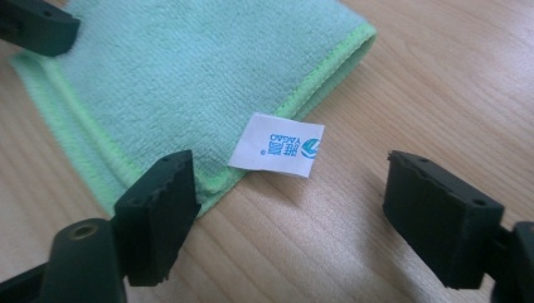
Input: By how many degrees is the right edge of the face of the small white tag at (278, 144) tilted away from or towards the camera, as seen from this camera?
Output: towards by 3°
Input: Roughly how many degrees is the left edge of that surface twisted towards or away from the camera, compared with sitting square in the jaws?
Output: away by 6°
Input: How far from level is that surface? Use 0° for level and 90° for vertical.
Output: 15°
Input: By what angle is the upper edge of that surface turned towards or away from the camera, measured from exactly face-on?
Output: away by 13°
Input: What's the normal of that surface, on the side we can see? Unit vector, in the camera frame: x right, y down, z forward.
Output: [-0.09, -0.19, -0.98]
